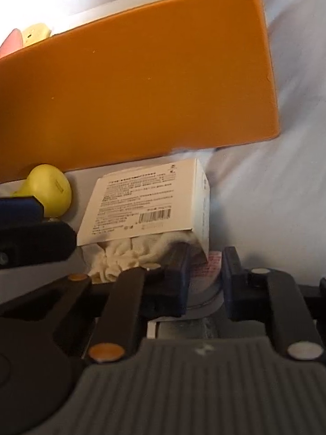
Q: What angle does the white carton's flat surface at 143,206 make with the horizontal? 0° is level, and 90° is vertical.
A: 22°
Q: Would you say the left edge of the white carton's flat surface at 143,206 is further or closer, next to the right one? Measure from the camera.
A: Further
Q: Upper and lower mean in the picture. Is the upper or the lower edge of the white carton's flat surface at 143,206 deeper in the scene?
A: Upper
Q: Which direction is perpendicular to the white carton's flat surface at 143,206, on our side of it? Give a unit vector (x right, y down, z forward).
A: x=-0.36, y=-0.63, z=-0.69
